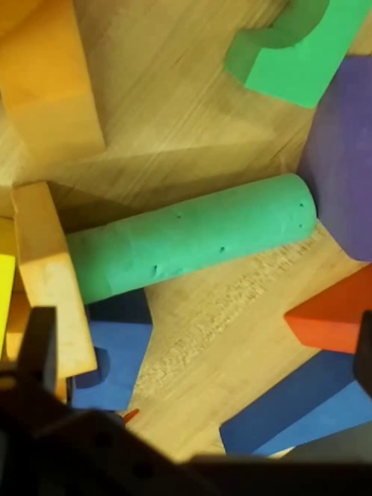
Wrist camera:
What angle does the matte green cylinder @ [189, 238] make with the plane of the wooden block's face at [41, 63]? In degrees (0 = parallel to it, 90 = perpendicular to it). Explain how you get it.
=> Ends: right [313, 200]; left [74, 273]
Axis, left to right (right, down, forward): [0.93, -0.29, 0.25]
Other normal: [0.11, 0.18, -0.98]
Result: 11 deg.
